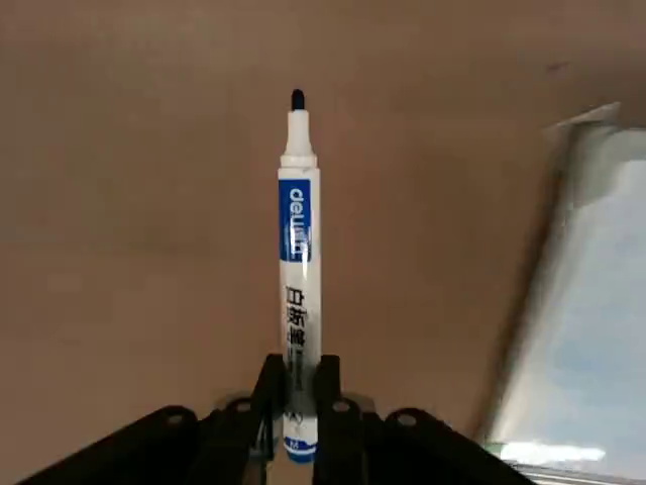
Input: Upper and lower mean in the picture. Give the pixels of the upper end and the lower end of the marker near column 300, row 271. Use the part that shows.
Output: column 299, row 89 and column 302, row 462
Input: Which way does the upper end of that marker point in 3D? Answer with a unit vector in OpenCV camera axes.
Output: (0.00, -0.99, -0.13)
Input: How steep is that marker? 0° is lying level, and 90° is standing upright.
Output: 17 degrees
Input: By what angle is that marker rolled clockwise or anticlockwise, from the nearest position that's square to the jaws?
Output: 0 degrees
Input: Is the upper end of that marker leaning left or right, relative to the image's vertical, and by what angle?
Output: 0 degrees
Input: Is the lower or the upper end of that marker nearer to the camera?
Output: upper
